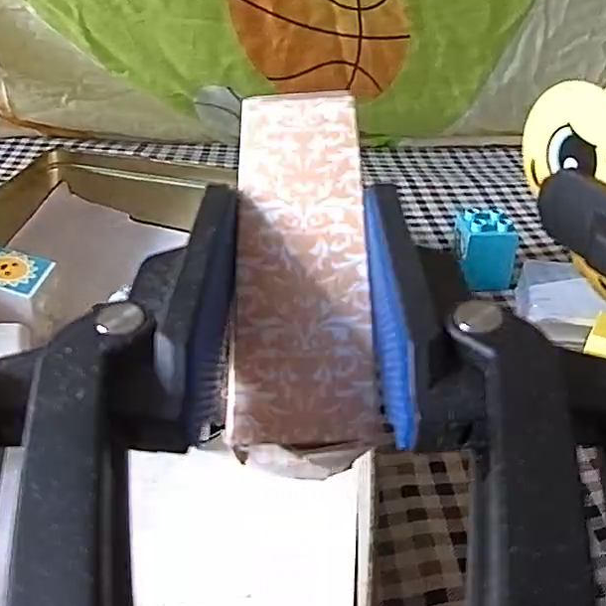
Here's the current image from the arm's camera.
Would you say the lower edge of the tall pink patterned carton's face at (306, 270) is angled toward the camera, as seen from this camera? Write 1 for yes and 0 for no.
1
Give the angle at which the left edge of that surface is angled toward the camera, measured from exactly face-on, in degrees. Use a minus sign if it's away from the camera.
-1
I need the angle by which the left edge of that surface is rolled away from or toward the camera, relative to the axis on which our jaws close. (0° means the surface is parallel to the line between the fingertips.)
away by 2 deg
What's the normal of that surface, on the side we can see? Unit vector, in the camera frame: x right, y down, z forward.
x=-0.02, y=-0.37, z=-0.93
